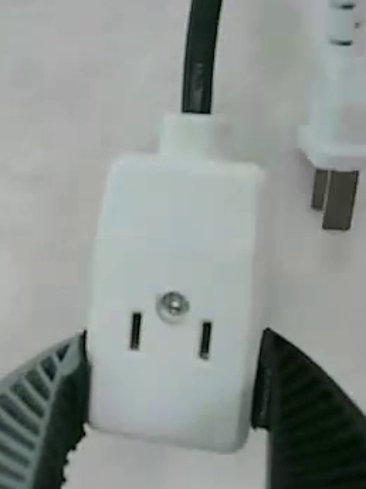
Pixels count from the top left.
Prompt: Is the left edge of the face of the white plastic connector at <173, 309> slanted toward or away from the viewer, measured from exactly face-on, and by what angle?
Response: away by 6 degrees

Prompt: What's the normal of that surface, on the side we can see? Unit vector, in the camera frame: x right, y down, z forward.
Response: x=-0.09, y=-0.02, z=-1.00

